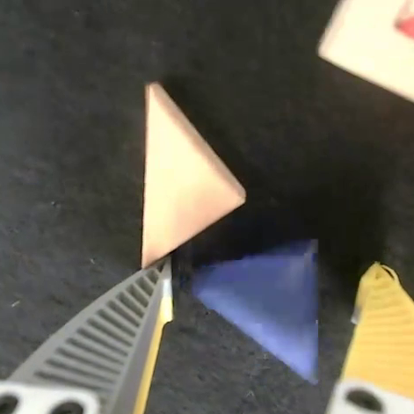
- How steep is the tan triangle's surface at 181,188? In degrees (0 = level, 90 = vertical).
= 7 degrees
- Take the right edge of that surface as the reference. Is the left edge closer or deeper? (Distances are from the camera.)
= deeper
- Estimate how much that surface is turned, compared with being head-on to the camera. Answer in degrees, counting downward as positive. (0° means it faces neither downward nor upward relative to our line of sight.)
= 22
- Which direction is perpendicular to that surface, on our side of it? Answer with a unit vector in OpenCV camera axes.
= x=-0.14, y=0.41, z=-0.90
